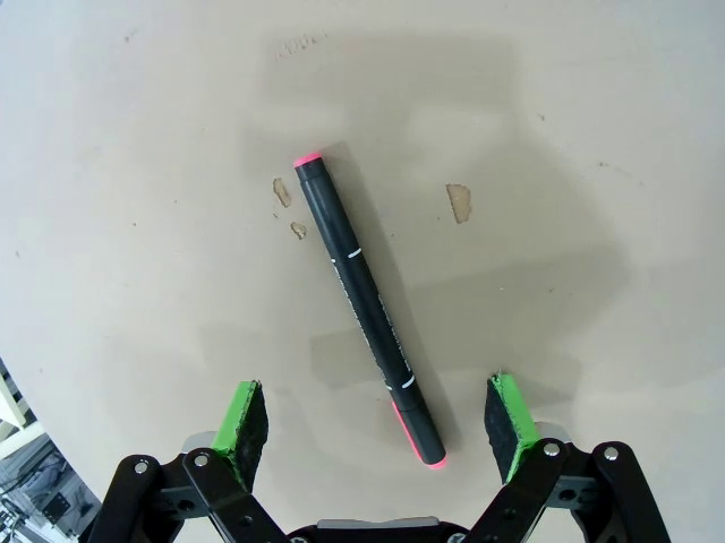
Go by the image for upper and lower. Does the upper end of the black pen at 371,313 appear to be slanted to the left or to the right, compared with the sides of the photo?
left
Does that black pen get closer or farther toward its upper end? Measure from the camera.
closer
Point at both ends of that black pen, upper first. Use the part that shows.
304,157 and 438,468
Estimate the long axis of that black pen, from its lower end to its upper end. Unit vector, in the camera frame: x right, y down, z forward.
[-0.38, -0.89, -0.27]
